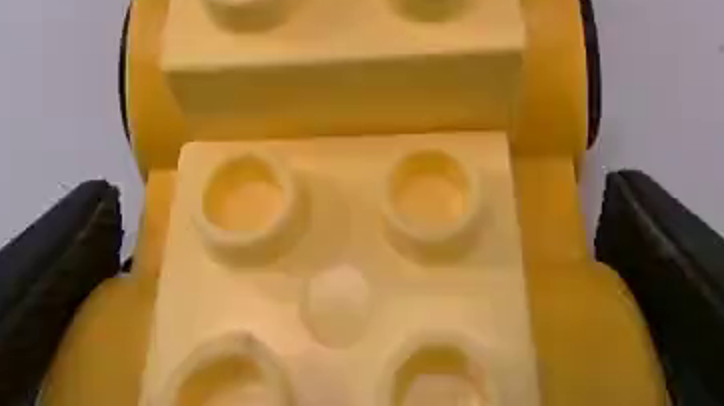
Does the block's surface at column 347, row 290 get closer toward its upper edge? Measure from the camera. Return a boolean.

false

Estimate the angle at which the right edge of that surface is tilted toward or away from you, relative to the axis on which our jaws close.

toward me by 5°

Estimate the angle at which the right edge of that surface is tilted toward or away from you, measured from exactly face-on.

toward me by 7°

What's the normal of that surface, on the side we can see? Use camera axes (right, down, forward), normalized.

(-0.11, -0.41, -0.91)

